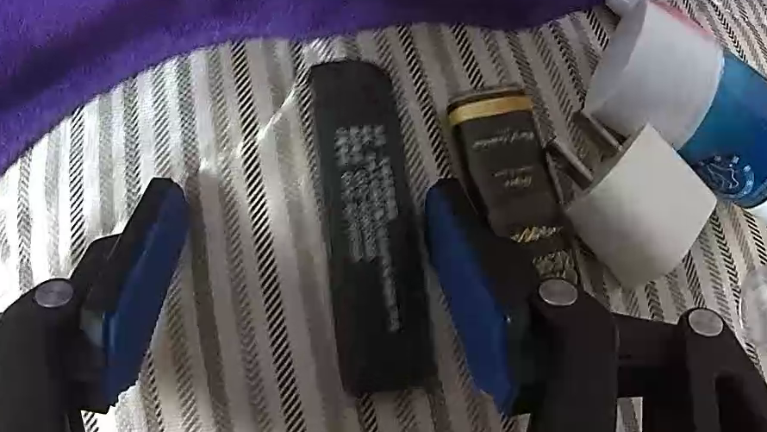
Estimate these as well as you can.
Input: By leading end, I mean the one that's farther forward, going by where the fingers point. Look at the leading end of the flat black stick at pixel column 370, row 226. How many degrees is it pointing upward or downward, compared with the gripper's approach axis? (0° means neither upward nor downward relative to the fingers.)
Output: 47 deg up
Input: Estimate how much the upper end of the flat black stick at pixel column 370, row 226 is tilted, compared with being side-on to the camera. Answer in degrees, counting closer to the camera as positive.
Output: -9
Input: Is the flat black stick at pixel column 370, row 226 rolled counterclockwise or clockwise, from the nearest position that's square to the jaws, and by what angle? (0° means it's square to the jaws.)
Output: 7 deg CCW
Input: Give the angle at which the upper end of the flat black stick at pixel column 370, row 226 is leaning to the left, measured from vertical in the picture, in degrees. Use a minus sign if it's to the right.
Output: 7
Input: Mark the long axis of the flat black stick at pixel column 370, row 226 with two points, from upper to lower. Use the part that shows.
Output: column 347, row 58 and column 390, row 393
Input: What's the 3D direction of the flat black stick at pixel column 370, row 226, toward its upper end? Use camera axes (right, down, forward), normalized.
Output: [-0.14, -0.98, 0.15]
